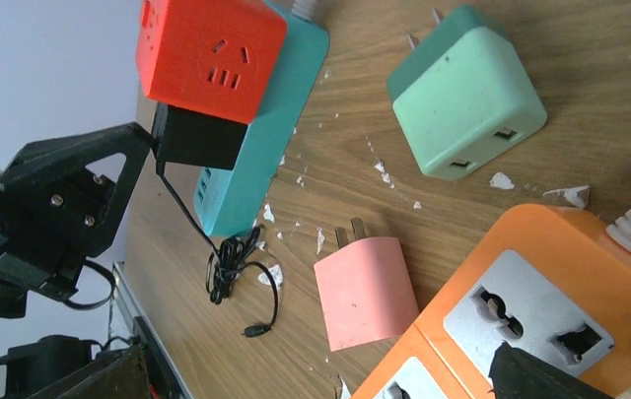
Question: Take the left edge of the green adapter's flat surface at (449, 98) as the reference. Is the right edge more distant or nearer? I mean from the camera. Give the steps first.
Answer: Normal (right, down, forward): x=-0.79, y=-0.04, z=-0.61
Result: Nearer.

